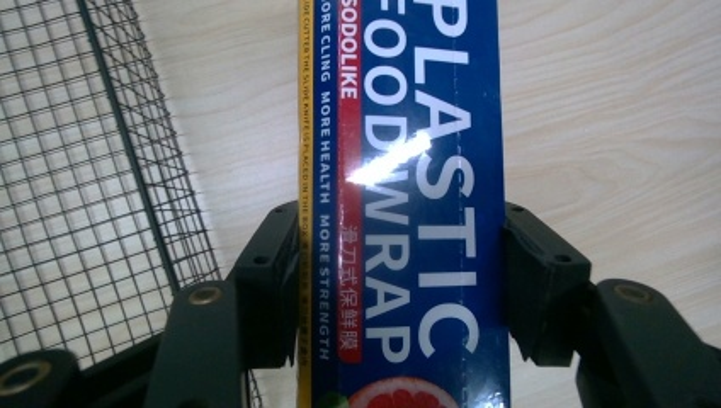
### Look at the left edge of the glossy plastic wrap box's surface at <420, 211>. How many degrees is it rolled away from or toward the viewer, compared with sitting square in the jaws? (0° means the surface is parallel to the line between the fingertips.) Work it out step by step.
Normal (right, down, forward): (0.15, -0.13, -0.98)
Line between the fingertips: (1.00, 0.00, 0.00)
Result: 8 degrees toward

